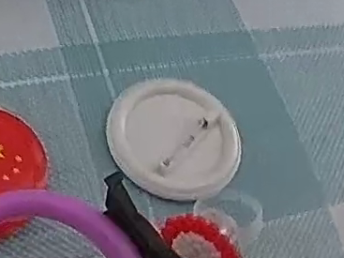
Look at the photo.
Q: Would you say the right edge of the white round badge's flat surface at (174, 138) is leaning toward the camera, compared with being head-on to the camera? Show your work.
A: Normal (right, down, forward): x=0.27, y=-0.55, z=-0.79
Result: no
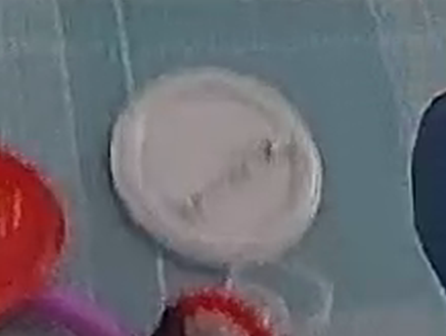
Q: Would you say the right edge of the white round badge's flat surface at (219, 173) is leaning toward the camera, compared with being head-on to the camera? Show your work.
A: Normal (right, down, forward): x=0.33, y=-0.46, z=-0.82
Result: no
